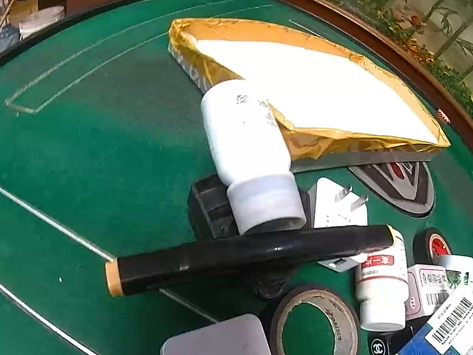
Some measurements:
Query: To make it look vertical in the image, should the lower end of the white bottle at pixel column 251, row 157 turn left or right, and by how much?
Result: turn it left by 17 degrees
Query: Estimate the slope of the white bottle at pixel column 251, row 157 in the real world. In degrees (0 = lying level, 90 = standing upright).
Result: 8 degrees
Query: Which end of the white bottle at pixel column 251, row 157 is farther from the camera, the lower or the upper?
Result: upper
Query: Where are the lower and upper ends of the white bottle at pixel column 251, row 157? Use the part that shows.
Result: column 273, row 234 and column 225, row 81
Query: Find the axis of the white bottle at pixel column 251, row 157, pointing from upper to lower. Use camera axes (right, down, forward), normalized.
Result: (0.23, 0.88, -0.42)
